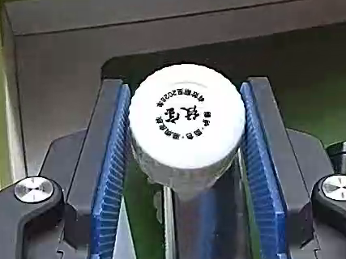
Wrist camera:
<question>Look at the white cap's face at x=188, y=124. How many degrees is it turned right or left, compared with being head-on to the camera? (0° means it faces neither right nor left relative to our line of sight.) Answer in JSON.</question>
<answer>{"direction": "right", "degrees": 4}</answer>
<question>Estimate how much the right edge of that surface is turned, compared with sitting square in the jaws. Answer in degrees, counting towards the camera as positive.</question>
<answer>-2</answer>
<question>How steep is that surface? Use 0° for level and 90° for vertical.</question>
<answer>5 degrees</answer>
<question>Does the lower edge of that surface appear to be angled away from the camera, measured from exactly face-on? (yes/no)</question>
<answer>no</answer>
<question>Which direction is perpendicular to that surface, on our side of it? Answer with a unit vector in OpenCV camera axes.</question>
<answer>(0.04, -0.37, -0.93)</answer>
